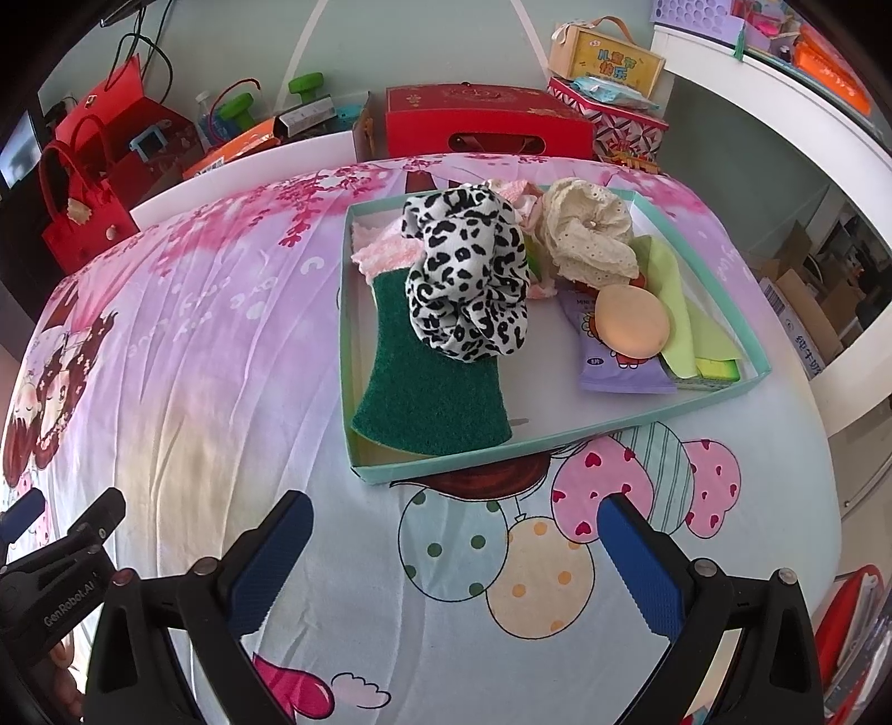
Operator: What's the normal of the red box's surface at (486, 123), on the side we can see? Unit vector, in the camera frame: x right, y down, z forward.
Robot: x=0.14, y=0.58, z=-0.81
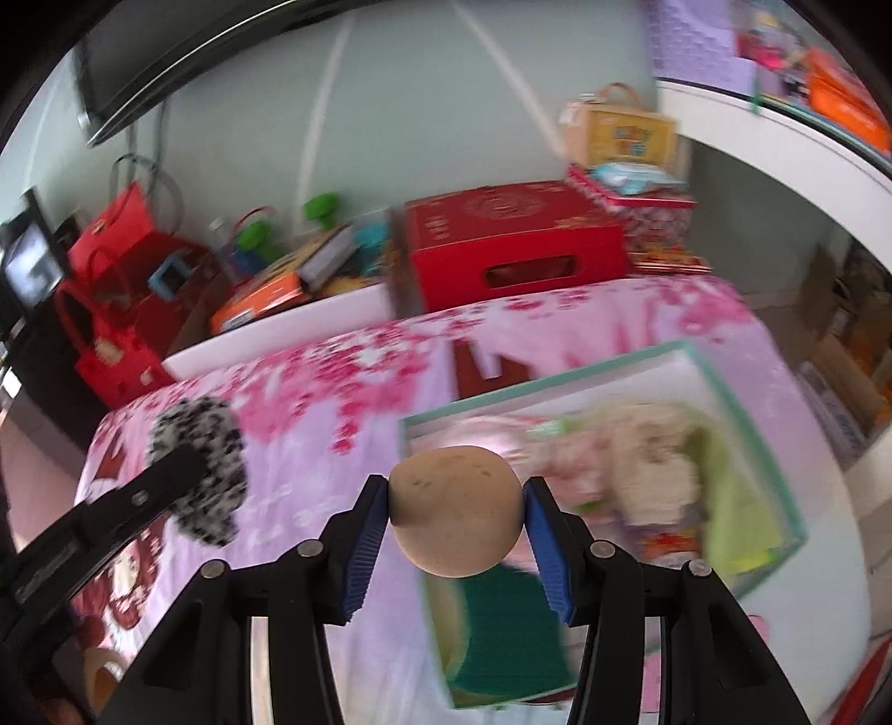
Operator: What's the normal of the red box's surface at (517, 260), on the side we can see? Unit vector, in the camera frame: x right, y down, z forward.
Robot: x=0.08, y=0.40, z=-0.91
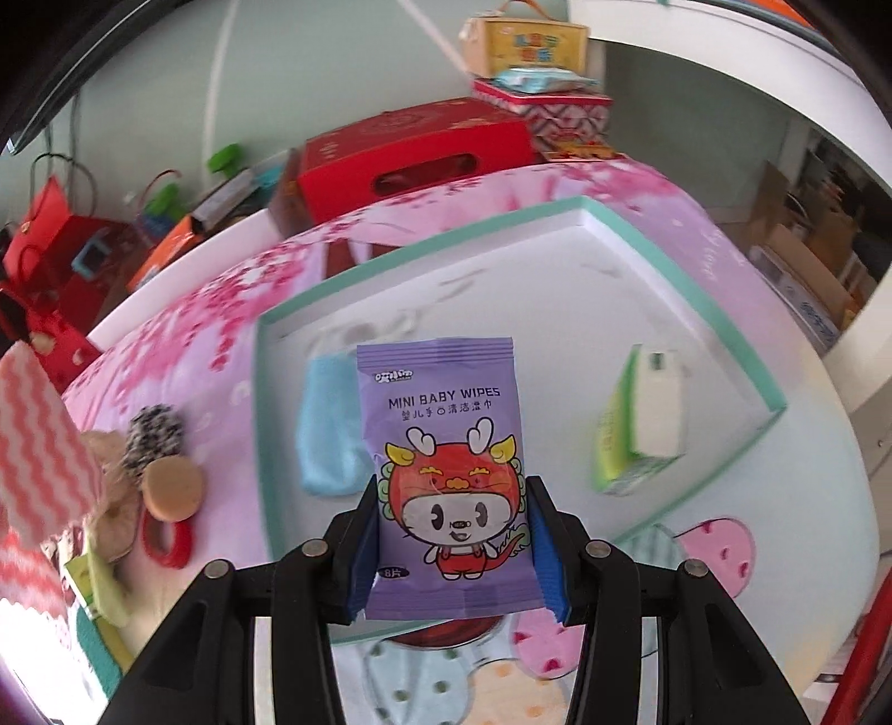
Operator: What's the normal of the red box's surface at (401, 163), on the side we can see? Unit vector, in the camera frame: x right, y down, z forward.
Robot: x=0.24, y=0.51, z=-0.83
